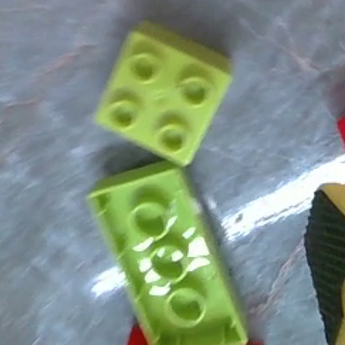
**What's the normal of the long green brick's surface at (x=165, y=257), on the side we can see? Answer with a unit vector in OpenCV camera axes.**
x=-0.16, y=0.41, z=-0.90

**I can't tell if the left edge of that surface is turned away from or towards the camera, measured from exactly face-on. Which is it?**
away from the camera

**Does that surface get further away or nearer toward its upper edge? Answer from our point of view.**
nearer

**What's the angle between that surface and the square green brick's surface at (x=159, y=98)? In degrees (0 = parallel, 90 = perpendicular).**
1°

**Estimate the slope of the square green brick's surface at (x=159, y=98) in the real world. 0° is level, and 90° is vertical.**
2°

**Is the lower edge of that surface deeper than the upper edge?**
yes

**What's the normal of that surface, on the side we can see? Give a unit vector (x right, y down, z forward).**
x=-0.13, y=0.41, z=-0.90

